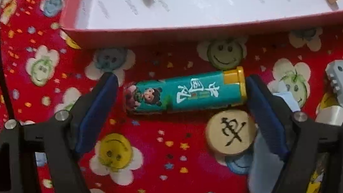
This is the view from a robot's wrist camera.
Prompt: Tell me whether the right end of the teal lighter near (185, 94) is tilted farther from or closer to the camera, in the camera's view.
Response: Closer.

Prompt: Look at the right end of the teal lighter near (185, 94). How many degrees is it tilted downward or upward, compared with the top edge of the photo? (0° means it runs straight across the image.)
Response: 7 degrees up.

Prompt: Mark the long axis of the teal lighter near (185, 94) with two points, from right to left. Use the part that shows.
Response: (245, 84) and (124, 99)

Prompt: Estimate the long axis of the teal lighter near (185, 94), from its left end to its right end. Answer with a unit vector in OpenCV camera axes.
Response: (0.97, -0.11, -0.21)

